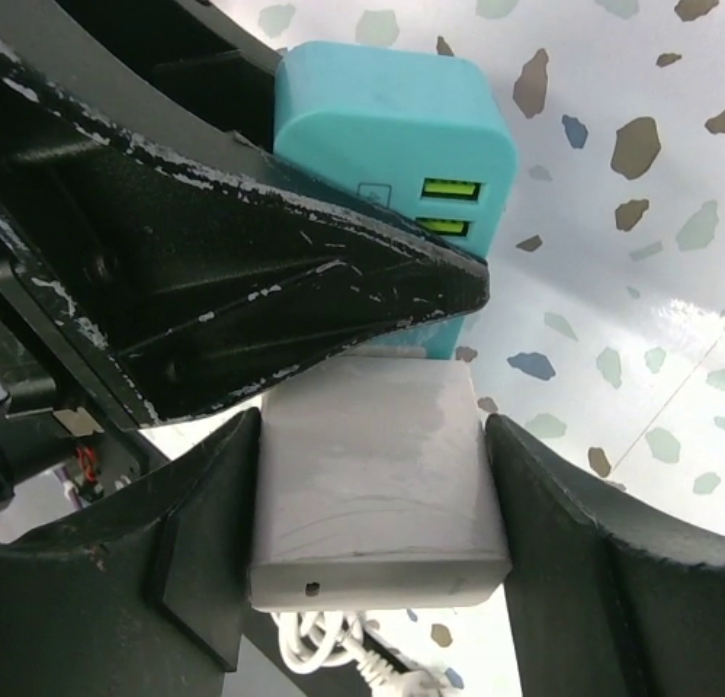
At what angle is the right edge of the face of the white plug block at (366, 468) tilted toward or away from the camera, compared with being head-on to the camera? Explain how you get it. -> Normal (right, down, forward): x=0.07, y=-0.69, z=-0.72
Result: 5 degrees away.
